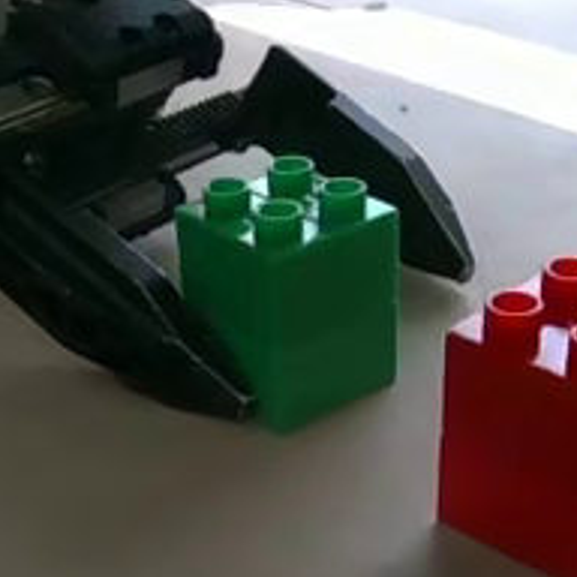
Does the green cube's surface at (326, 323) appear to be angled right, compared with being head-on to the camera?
yes
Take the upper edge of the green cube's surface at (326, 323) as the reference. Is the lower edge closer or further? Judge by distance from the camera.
further
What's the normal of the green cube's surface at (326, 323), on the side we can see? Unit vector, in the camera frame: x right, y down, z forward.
[0.56, 0.32, -0.76]
